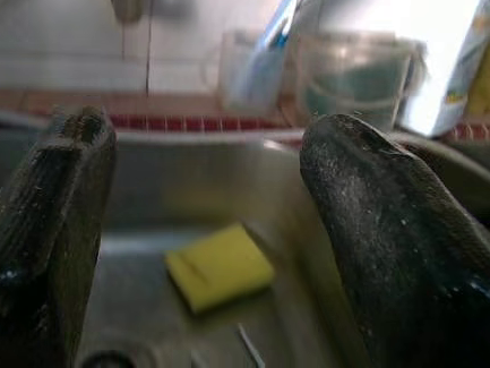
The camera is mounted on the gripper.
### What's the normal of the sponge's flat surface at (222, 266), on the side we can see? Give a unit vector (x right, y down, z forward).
x=0.13, y=-0.65, z=-0.75

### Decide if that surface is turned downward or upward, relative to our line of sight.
Upward.

